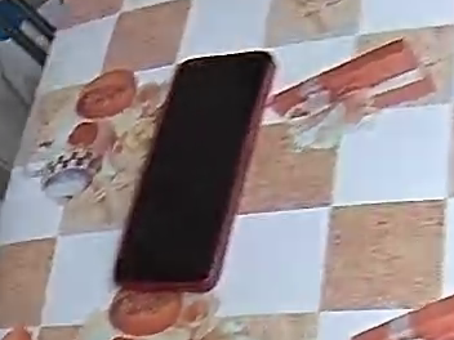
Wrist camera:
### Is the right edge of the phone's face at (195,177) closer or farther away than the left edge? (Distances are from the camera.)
Closer

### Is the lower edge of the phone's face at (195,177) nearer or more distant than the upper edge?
Nearer

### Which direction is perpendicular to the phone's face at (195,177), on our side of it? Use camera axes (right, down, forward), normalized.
x=-0.45, y=-0.47, z=-0.76

